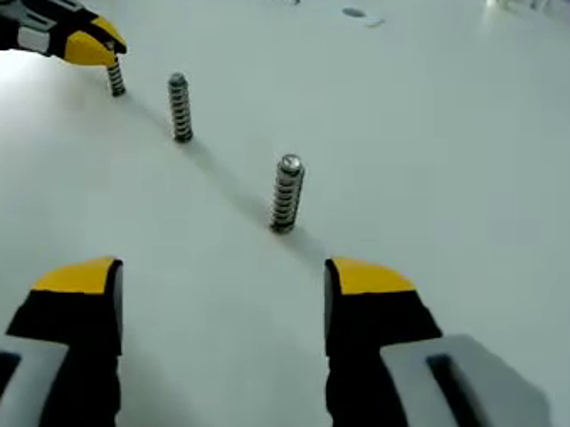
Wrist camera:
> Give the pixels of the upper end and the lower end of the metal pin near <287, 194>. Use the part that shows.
<292, 155> and <281, 233>
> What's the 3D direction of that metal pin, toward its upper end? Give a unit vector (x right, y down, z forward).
(0.09, -0.64, -0.77)
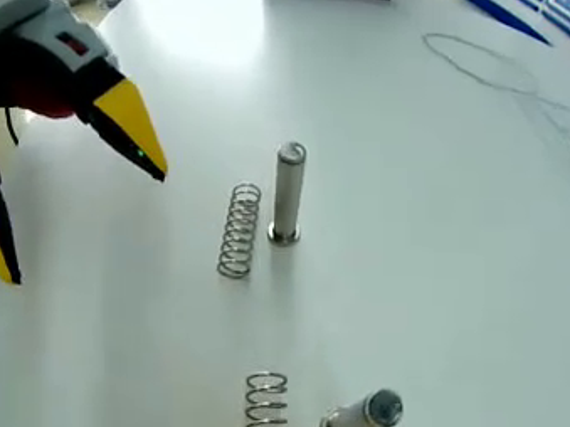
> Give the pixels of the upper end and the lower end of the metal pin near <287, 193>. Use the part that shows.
<292, 141> and <282, 245>
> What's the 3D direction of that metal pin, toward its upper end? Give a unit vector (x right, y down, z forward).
(0.06, -0.62, -0.78)
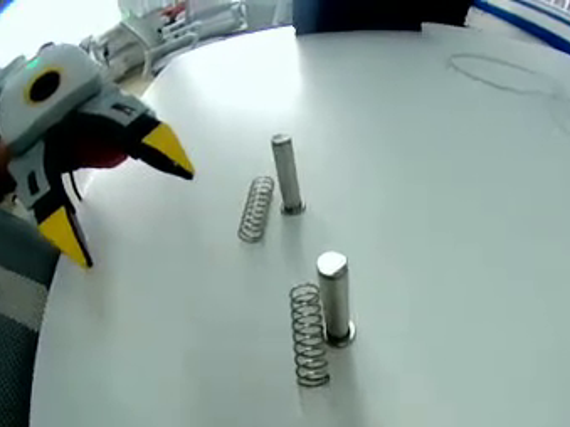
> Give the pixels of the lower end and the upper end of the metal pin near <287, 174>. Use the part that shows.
<294, 214> and <280, 134>
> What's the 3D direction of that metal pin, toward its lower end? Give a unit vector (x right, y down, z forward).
(0.17, 0.71, 0.68)
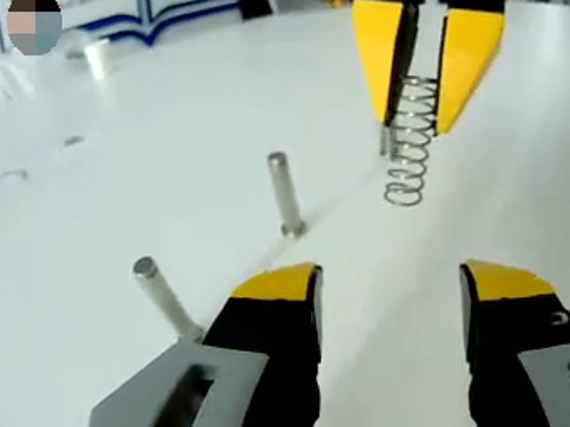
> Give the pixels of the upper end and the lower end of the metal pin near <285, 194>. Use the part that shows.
<274, 152> and <296, 235>
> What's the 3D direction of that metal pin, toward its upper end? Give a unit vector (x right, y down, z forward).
(-0.20, -0.76, -0.62)
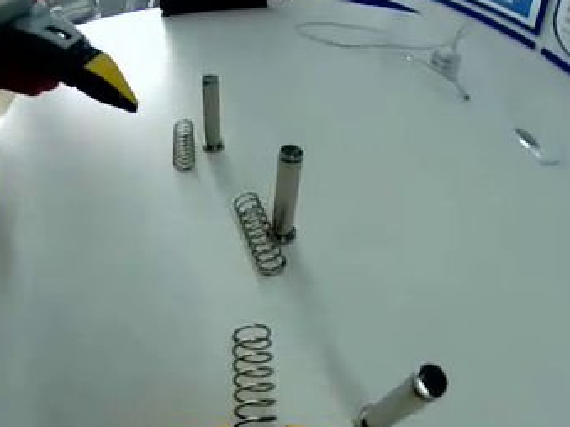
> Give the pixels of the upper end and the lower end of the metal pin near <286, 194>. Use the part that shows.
<291, 145> and <281, 243>
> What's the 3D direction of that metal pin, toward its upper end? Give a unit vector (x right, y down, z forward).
(0.08, -0.72, -0.69)
